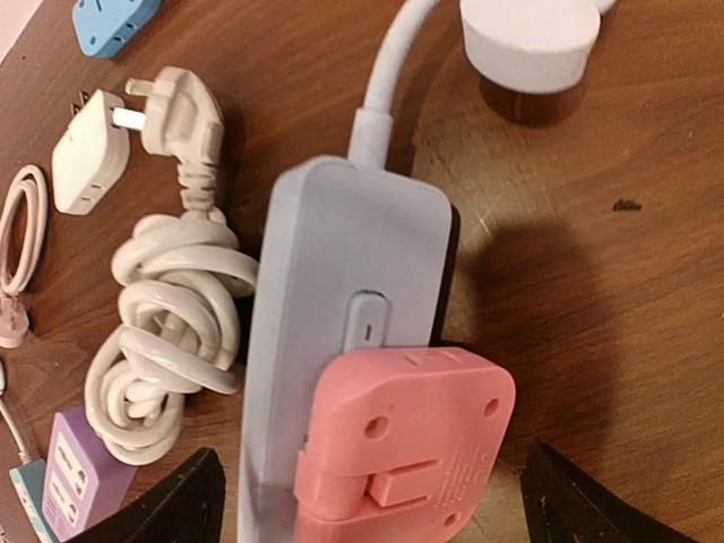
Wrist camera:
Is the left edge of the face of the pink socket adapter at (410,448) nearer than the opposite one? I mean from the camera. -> Yes
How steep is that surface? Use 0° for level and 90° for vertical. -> 46°
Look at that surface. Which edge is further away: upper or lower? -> Lower
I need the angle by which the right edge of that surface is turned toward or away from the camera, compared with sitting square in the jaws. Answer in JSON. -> {"direction": "away", "degrees": 26}
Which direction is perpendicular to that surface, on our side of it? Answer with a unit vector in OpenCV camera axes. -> x=0.42, y=0.13, z=-0.90
